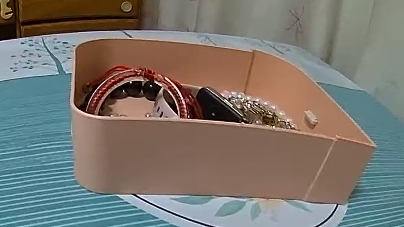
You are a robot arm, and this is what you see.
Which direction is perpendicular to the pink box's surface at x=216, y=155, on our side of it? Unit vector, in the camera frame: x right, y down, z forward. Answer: [0.24, 0.50, -0.83]
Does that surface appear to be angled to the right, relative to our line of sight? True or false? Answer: true
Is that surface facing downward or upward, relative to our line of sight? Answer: down
